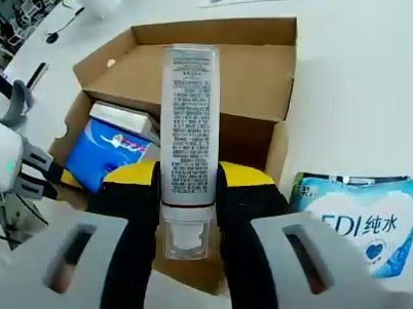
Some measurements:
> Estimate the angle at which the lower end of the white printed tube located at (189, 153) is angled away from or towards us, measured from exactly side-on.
Away by 17 degrees.
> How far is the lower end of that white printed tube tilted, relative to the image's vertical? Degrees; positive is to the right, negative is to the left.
-1
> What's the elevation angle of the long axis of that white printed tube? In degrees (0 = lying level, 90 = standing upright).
30 degrees.
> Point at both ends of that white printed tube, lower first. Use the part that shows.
(185, 259) and (190, 44)
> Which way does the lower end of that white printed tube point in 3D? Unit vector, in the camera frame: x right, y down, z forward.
x=-0.02, y=0.97, z=0.22
